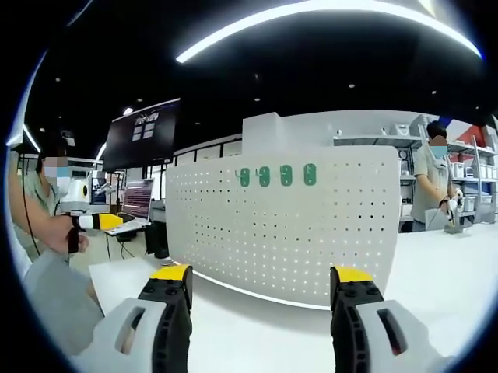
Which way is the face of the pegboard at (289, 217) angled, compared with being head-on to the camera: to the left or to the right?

to the left

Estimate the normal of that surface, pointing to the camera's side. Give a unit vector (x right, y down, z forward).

x=-0.50, y=-0.04, z=-0.86

